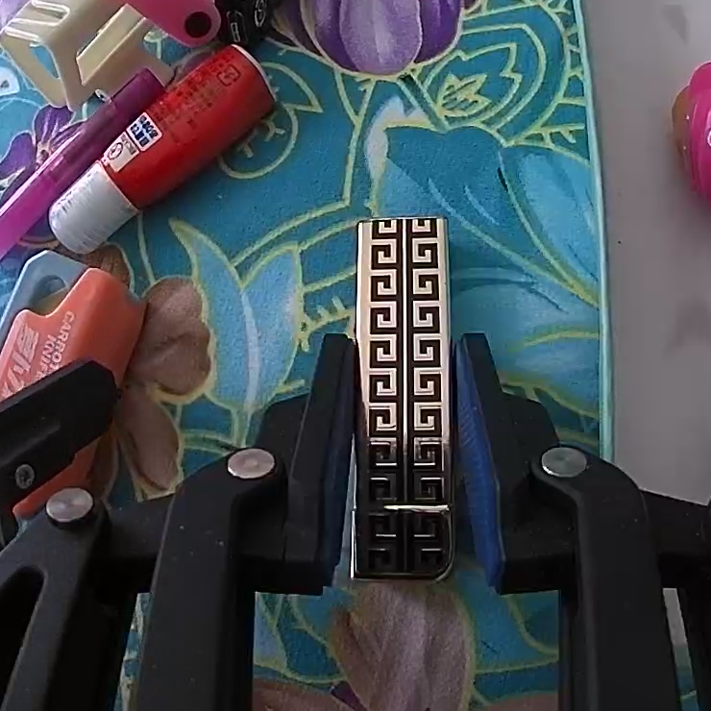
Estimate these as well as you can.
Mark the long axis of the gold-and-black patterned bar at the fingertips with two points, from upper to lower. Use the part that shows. (402, 217) and (401, 579)
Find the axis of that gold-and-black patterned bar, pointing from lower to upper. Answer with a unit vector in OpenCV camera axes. (0.03, -0.98, 0.21)
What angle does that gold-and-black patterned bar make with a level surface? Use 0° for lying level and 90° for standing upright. 1°
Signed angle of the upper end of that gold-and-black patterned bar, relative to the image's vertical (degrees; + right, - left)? 0
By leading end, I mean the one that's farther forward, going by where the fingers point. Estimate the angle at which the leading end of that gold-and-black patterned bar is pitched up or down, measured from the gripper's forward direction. 48° up
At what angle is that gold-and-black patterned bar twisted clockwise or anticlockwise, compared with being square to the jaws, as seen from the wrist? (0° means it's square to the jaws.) 0°
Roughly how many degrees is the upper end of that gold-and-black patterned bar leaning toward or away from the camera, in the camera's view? 8° away
